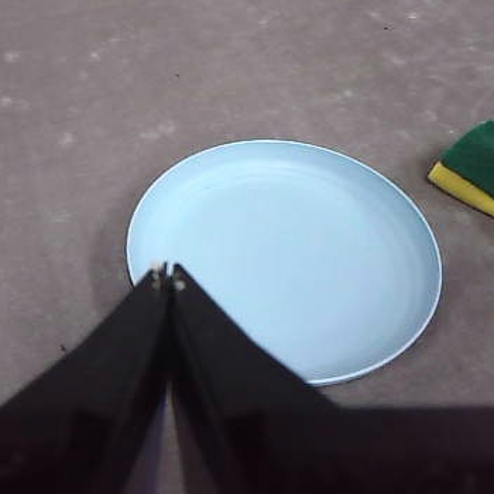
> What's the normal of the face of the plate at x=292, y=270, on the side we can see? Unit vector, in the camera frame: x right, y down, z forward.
x=0.03, y=-0.62, z=-0.79
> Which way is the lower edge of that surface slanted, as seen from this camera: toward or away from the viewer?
Toward the viewer.
